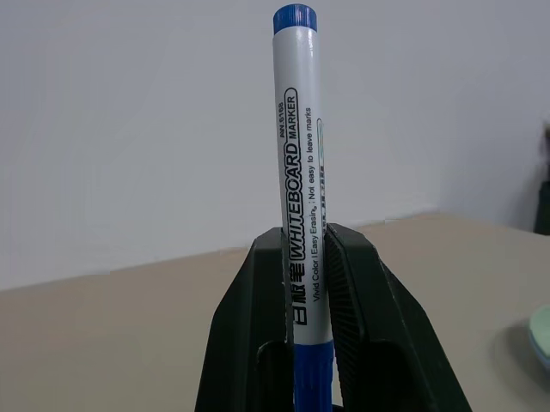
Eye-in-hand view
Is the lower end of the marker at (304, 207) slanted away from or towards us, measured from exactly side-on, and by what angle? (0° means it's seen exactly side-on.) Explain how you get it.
Ends: lower (316, 411); upper (291, 4)
Axis, upper to lower (right, down, forward): [0.07, 1.00, 0.05]
Result: 5° away.
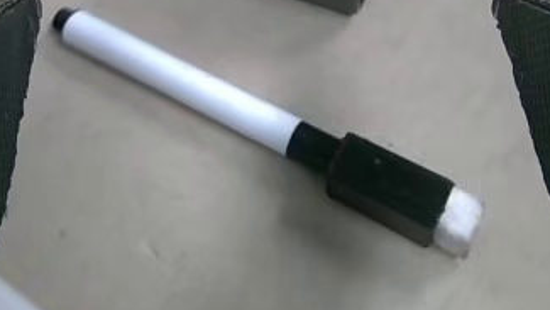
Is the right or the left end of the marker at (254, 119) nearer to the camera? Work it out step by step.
Ends: left (55, 16); right (475, 232)
Axis, right to left (right, down, forward): [-0.84, -0.43, 0.32]
Result: Right.
